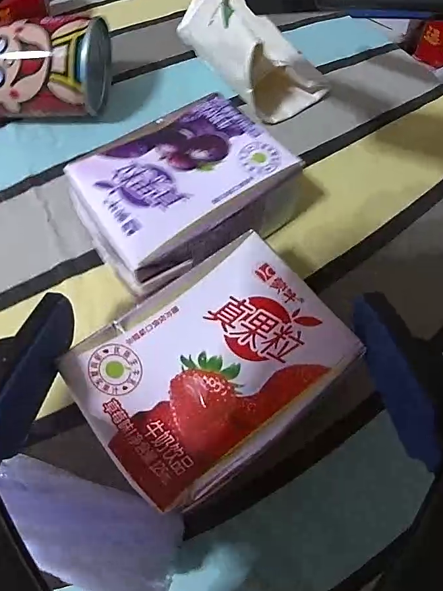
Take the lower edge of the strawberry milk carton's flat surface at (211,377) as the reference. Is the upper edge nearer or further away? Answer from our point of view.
Further away.

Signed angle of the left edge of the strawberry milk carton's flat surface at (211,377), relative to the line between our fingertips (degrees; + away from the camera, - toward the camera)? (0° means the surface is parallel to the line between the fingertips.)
2

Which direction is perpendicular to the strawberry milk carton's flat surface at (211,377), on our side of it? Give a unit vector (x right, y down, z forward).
(0.00, -0.39, -0.92)

